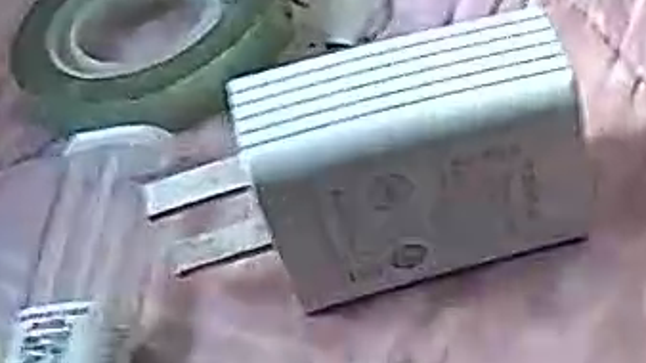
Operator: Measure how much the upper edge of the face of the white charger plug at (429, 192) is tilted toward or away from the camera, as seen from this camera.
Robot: 39 degrees toward.
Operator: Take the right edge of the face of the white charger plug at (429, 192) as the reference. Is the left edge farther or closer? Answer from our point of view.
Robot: Closer.
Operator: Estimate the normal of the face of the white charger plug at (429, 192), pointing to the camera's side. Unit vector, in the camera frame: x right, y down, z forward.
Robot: (0.17, 0.60, -0.78)
